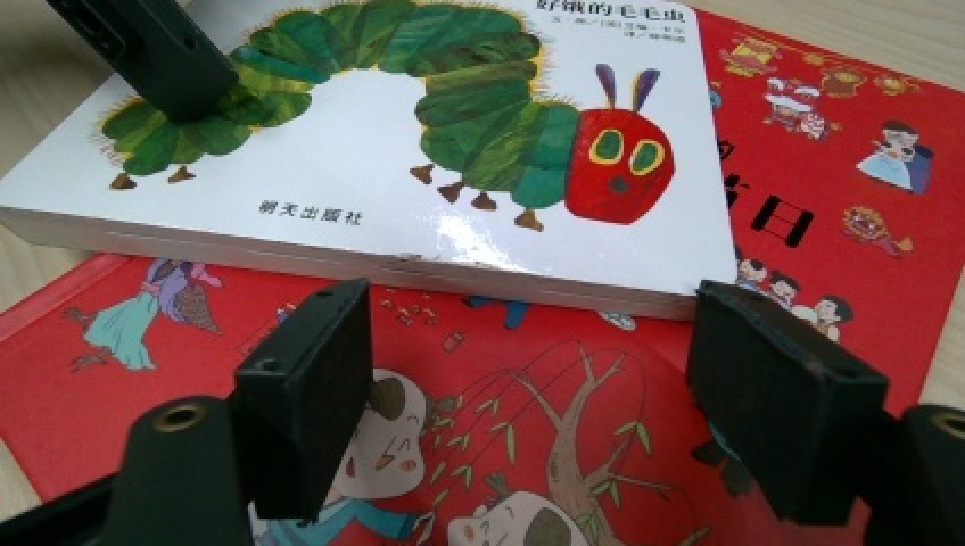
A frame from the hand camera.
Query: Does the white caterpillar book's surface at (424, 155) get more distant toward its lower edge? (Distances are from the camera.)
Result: no
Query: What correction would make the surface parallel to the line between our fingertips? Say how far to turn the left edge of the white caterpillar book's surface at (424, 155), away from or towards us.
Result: 0 degrees
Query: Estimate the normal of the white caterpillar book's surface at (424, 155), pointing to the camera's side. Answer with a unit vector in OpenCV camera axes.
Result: [0.00, -0.57, -0.82]
